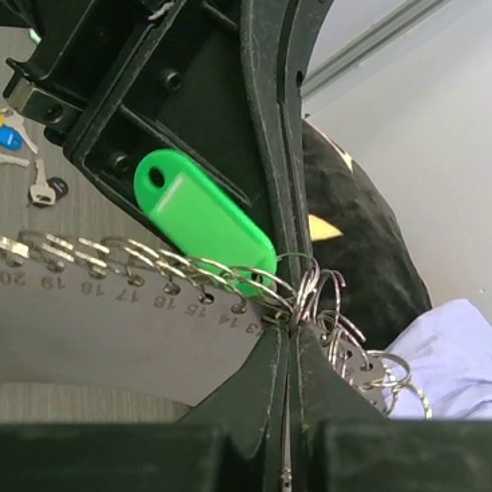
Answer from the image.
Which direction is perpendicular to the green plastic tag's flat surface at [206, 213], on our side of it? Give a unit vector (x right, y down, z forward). (-0.29, 0.07, -0.96)
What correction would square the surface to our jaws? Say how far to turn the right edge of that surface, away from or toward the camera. Turn it 11 degrees away from the camera.
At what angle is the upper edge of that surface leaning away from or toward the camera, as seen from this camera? 1 degree toward.
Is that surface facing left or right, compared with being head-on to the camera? Left.
